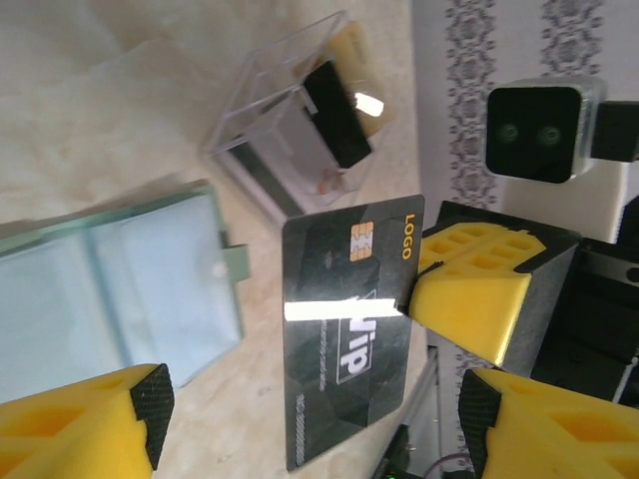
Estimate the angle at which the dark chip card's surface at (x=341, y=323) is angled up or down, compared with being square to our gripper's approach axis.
up by 7 degrees
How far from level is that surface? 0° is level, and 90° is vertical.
27 degrees
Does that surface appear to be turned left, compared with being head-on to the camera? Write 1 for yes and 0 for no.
0
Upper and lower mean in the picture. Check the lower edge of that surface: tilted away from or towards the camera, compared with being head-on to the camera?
away
